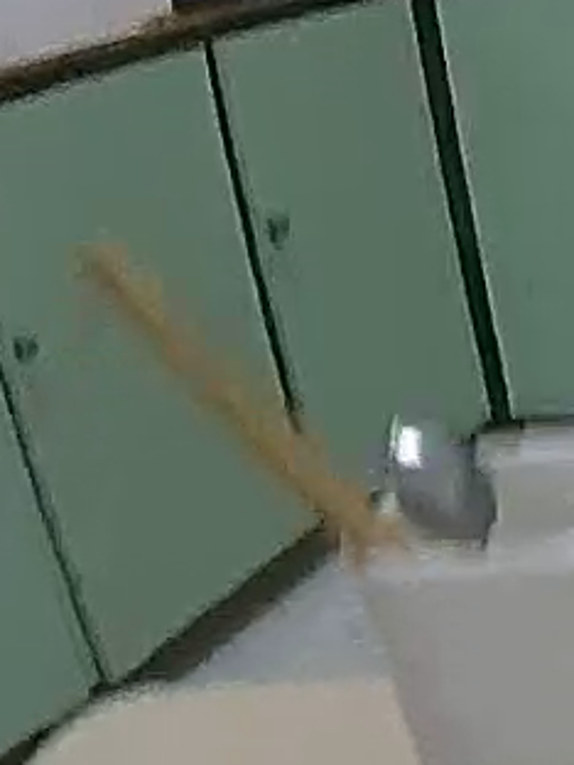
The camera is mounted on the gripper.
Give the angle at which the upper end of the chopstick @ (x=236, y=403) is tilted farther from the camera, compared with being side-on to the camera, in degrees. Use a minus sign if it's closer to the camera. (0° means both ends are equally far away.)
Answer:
-13
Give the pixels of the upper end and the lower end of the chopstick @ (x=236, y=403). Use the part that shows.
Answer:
(x=82, y=246) and (x=394, y=558)
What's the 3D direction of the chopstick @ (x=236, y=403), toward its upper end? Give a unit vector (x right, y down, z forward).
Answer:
[-0.69, -0.69, -0.23]
